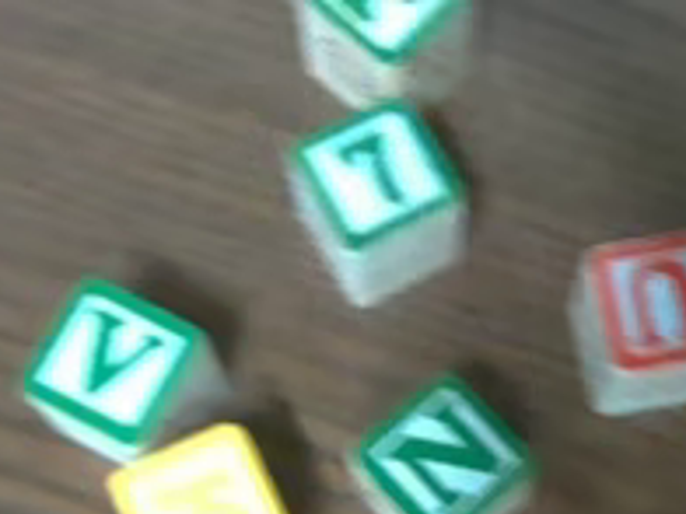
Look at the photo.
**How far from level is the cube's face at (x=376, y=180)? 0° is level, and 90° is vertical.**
1°

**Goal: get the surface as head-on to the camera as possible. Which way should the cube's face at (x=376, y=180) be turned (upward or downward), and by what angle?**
turn it downward by 28°

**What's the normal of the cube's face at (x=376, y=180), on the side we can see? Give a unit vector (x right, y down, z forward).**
x=-0.06, y=-0.42, z=-0.91

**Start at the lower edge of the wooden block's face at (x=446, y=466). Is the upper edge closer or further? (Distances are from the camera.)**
further

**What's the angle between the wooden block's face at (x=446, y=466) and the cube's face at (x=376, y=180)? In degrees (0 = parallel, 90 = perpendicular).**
2°

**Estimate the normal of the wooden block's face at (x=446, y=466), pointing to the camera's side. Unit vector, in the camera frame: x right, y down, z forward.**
x=-0.06, y=-0.45, z=-0.89

